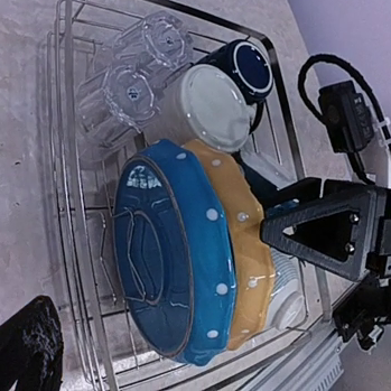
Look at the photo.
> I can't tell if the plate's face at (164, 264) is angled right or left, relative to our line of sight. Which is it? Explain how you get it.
Normal (right, down, forward): (-0.86, 0.07, -0.50)
Result: Left
